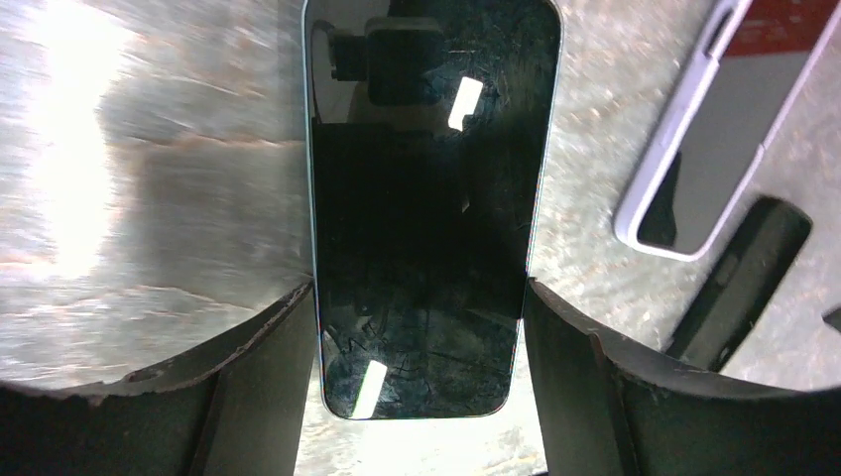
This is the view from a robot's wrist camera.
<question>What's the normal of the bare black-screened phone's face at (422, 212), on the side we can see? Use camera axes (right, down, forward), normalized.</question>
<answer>x=0.08, y=0.34, z=-0.94</answer>
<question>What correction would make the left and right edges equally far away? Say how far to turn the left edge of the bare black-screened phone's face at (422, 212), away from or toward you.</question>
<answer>turn it 5 degrees away from me</answer>
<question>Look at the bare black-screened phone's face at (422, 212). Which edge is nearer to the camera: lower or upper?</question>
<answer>the upper edge</answer>
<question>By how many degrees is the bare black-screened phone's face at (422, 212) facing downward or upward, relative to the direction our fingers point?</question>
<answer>30 degrees upward</answer>
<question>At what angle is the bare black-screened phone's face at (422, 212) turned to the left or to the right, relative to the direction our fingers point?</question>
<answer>6 degrees to the right</answer>
